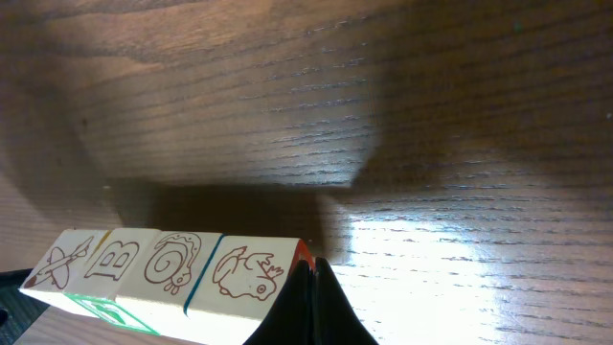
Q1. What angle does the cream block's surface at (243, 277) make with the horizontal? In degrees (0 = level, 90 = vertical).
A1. 56 deg

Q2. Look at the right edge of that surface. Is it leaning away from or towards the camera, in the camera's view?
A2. Towards

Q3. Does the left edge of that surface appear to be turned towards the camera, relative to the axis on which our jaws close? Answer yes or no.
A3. No

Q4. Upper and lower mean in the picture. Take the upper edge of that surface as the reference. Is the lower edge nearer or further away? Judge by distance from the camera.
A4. Nearer

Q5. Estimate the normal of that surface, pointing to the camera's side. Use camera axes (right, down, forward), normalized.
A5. [-0.28, -0.63, -0.72]

